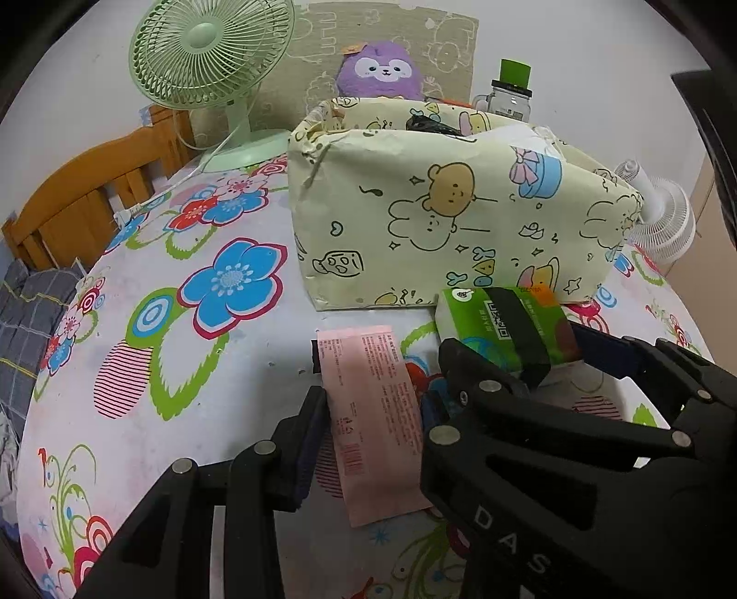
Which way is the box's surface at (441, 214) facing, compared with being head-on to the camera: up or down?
down

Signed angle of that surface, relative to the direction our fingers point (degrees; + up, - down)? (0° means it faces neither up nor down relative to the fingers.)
-39

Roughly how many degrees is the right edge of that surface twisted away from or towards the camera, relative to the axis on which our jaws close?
4 degrees away

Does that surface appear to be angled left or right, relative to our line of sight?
right

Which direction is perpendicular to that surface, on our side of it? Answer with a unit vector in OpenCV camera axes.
[0.07, 0.76, -0.65]

